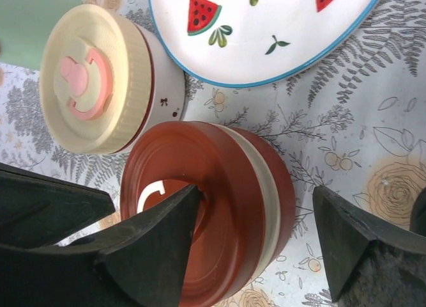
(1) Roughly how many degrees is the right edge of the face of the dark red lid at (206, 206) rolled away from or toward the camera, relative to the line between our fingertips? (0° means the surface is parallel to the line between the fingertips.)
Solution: toward the camera by 30 degrees
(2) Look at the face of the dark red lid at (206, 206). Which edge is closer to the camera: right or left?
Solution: the right edge
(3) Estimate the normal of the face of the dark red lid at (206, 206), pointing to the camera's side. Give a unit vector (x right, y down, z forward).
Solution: (-0.63, -0.01, -0.77)
